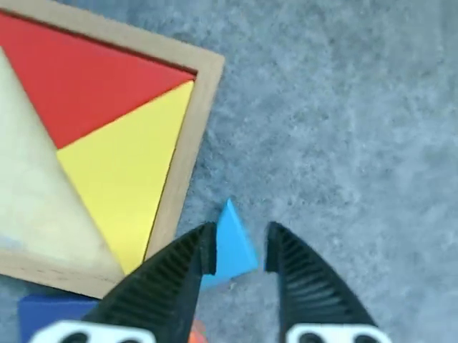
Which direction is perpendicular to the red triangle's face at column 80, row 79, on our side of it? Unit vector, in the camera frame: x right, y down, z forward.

x=0.01, y=0.00, z=-1.00

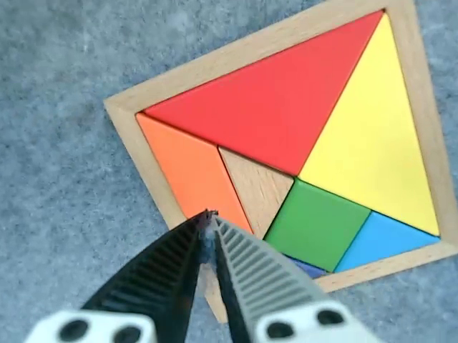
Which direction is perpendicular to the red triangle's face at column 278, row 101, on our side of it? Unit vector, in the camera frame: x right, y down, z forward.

x=-0.05, y=0.27, z=-0.96

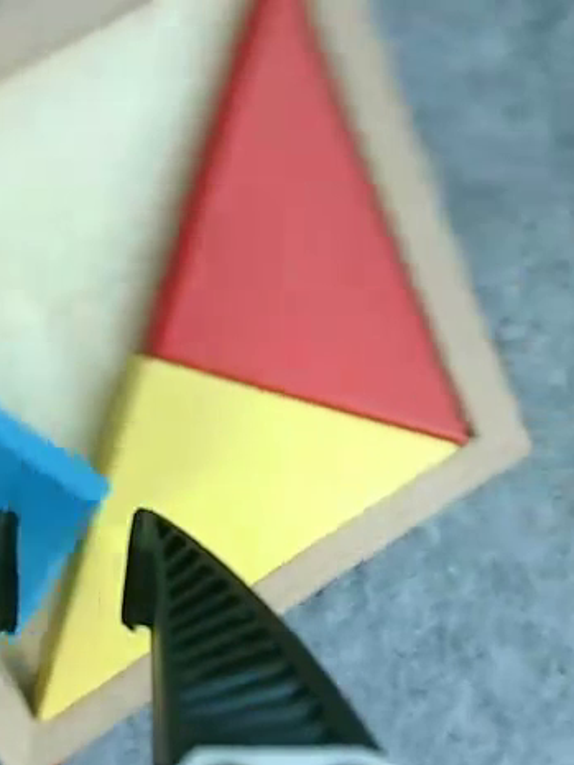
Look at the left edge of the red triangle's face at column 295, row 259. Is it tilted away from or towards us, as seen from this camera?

Towards us.

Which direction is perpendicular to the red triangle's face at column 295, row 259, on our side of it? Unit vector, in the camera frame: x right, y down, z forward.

x=0.47, y=0.09, z=-0.88

